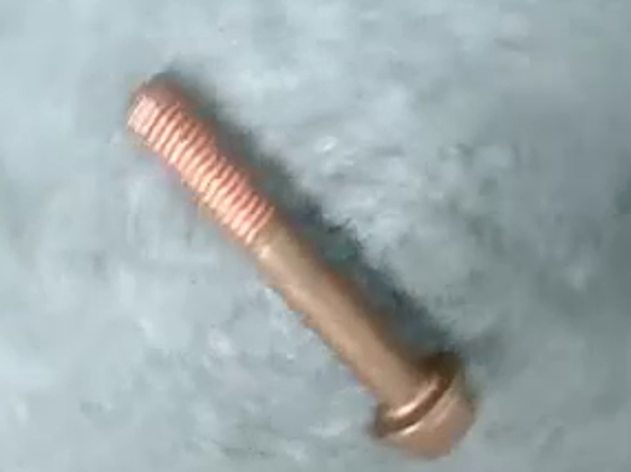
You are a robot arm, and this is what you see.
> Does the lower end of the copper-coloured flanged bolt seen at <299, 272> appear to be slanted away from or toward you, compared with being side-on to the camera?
Away from me.
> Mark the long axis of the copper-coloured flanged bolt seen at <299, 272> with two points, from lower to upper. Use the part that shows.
<456, 444> and <135, 93>
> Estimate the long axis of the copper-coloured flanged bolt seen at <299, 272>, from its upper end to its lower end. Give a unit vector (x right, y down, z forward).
[0.66, 0.73, 0.18]
